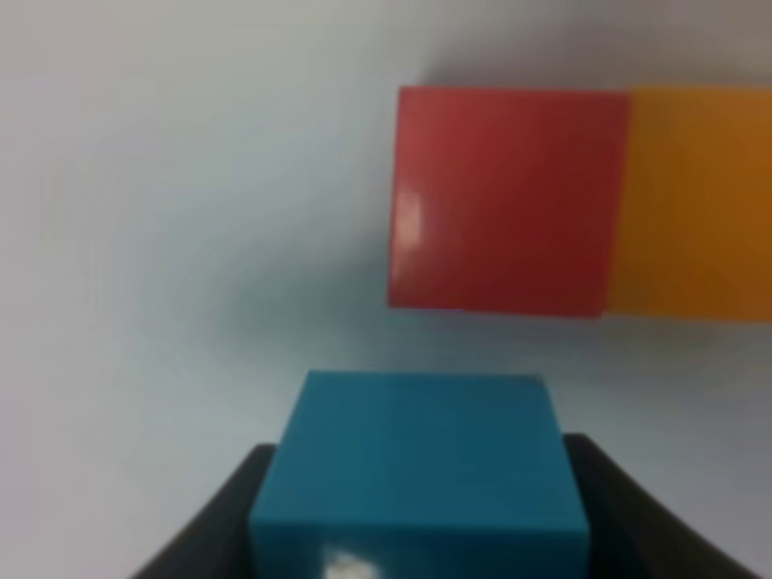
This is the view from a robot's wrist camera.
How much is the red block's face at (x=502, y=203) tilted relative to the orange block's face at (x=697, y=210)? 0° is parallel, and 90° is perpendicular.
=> 2 degrees.
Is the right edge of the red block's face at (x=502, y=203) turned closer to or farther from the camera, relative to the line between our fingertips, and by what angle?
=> 9 degrees closer.
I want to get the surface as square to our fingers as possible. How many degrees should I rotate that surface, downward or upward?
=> Turn it 12 degrees down.
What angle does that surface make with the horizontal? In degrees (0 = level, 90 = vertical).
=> 1 degree.
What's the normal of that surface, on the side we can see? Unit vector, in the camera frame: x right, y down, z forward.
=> (-0.12, 0.18, -0.98)
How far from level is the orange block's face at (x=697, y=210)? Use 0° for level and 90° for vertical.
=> 3 degrees.
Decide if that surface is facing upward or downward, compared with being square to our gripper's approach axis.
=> Up.
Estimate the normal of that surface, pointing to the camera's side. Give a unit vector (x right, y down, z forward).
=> (-0.15, 0.20, -0.97)
